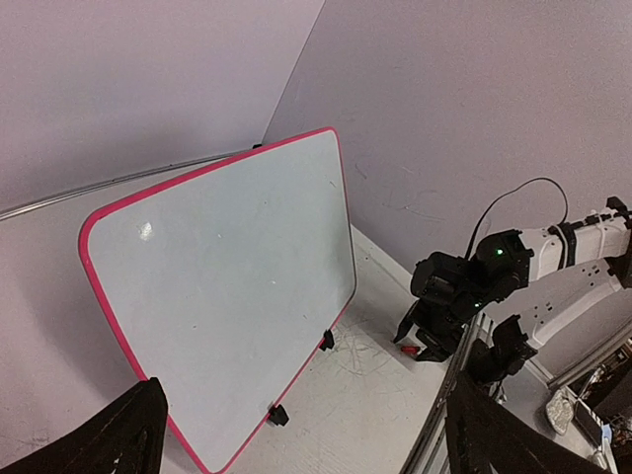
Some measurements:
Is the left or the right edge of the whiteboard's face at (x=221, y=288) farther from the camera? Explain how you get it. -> Normal (right, down, forward): (0.89, 0.05, -0.46)
Result: Right
